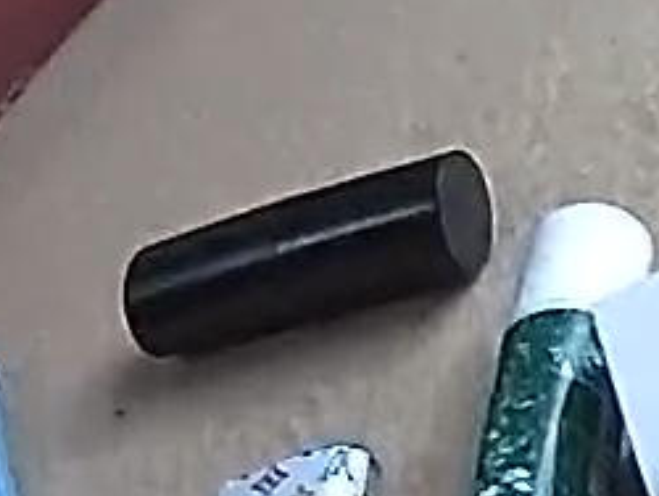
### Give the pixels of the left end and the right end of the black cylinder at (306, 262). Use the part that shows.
(123, 323) and (493, 210)

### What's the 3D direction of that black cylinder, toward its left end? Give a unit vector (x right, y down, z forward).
x=-0.84, y=0.20, z=0.50

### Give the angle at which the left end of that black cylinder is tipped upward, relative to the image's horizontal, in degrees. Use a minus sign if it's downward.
-17

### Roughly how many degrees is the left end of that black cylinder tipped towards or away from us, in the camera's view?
31° away

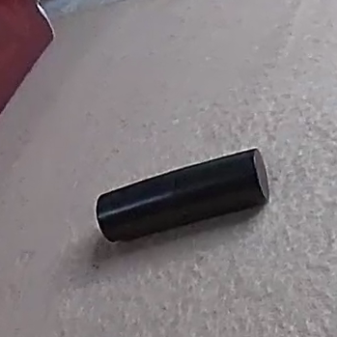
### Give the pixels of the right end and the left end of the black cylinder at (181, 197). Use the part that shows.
(267, 174) and (98, 225)

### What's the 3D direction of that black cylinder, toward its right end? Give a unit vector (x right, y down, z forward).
x=0.91, y=-0.27, z=-0.30

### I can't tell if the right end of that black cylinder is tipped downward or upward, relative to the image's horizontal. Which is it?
Up

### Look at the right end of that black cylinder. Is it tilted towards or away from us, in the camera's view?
Towards

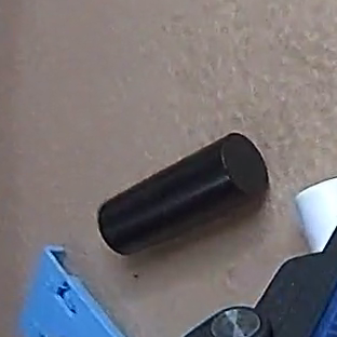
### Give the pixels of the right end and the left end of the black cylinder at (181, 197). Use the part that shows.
(263, 157) and (101, 236)

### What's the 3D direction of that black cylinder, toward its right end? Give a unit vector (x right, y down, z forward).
x=0.68, y=-0.35, z=-0.65

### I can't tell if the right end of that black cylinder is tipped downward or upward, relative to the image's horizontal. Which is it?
Up

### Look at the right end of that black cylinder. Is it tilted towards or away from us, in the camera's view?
Towards

